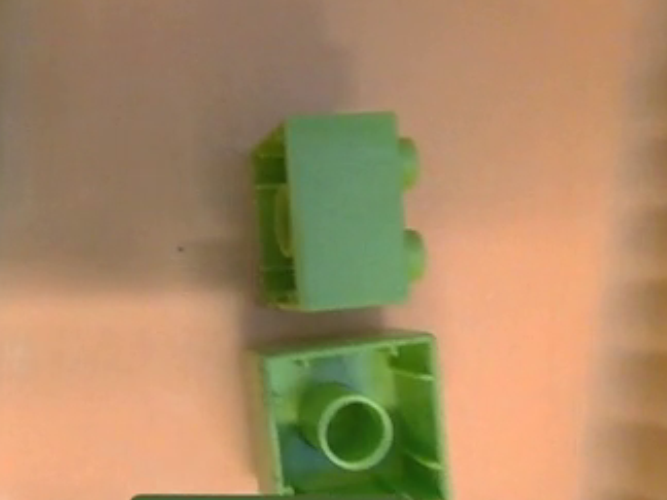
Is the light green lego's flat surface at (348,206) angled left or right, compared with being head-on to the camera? Right
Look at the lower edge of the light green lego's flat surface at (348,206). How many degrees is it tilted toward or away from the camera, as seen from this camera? 6 degrees toward
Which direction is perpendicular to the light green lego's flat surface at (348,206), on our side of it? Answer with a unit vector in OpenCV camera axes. [0.24, -0.06, -0.97]
